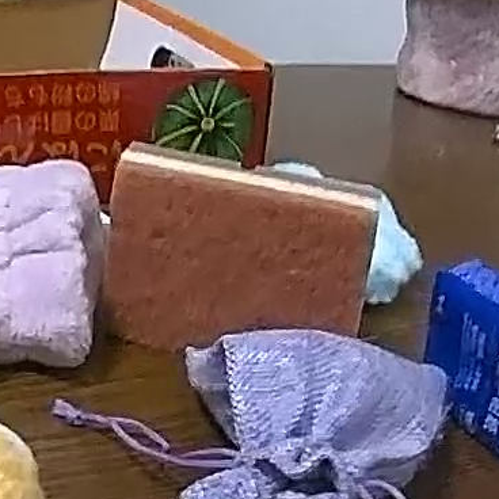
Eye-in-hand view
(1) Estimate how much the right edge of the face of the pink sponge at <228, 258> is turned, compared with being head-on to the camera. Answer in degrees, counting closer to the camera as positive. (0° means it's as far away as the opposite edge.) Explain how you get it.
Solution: Normal (right, down, forward): (-0.17, 0.35, -0.92)
Result: 12
